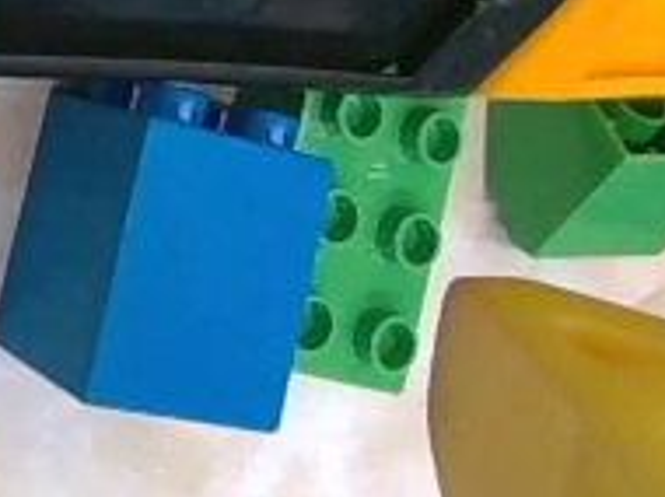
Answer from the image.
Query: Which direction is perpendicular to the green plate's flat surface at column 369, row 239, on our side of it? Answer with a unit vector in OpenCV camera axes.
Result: (0.60, 0.17, -0.78)
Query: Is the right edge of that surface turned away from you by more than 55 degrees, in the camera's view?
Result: No
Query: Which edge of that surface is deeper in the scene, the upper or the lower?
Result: The lower edge
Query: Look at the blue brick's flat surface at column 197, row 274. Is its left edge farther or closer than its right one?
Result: Closer
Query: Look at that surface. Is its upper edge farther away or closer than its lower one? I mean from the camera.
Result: Closer
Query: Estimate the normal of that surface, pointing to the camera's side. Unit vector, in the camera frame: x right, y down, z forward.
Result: (0.58, 0.18, -0.80)
